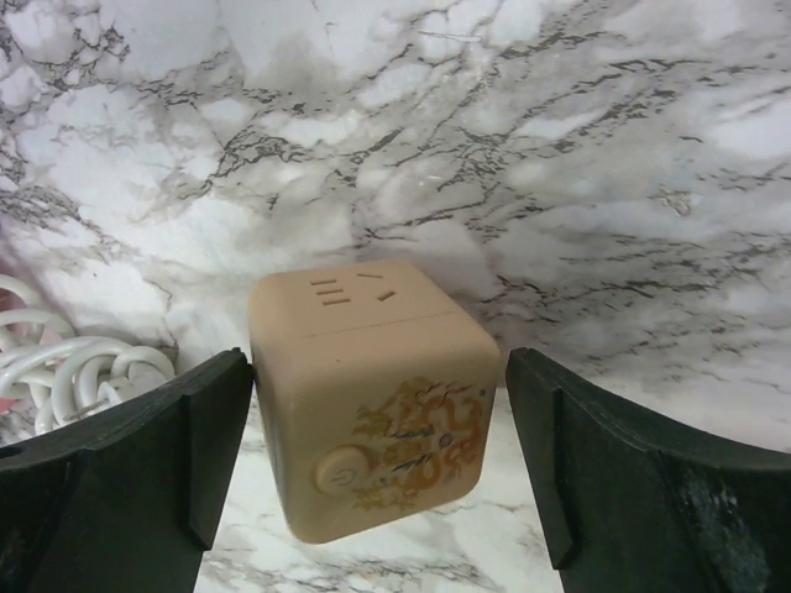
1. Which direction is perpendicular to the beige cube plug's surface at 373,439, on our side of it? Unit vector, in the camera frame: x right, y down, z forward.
[0.33, 0.39, -0.86]
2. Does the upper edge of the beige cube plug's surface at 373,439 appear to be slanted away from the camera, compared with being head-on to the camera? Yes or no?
No.
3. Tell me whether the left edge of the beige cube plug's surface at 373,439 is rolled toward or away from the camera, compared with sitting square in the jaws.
Toward the camera.
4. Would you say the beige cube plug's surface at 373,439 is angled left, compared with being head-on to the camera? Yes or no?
No.
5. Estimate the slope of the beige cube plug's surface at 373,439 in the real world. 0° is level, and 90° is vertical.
44°.
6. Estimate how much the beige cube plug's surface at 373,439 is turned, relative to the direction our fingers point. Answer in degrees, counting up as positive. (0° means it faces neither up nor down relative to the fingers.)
25
